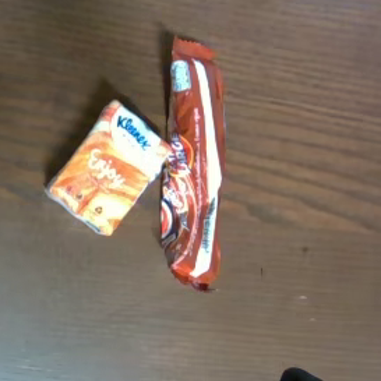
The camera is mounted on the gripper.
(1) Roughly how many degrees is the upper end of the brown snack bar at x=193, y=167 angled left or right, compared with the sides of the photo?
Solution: 2 deg right
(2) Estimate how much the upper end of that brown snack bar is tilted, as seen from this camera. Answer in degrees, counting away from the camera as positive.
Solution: 7
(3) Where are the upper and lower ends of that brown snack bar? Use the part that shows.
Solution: x=197, y=36 and x=188, y=288
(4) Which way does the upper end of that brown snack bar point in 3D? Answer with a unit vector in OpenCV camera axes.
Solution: [0.02, -1.00, 0.06]
